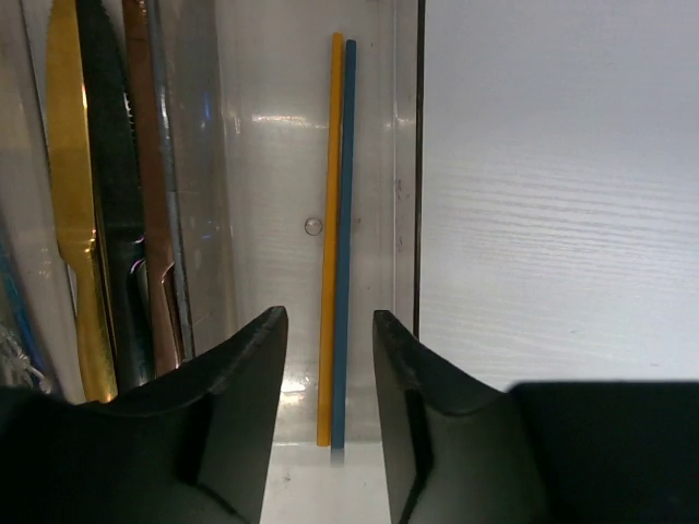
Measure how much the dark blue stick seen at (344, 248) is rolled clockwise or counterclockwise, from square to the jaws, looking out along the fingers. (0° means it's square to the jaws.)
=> CW by 2 degrees
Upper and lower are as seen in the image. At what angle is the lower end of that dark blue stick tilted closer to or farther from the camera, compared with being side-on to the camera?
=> farther by 12 degrees
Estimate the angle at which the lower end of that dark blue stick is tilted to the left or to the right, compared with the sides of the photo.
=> left by 2 degrees
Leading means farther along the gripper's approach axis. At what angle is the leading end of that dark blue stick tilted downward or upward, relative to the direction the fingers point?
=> up by 52 degrees
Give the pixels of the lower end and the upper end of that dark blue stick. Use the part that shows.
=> (337, 448) and (351, 40)
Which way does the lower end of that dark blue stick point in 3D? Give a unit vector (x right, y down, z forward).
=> [-0.04, 0.98, 0.20]
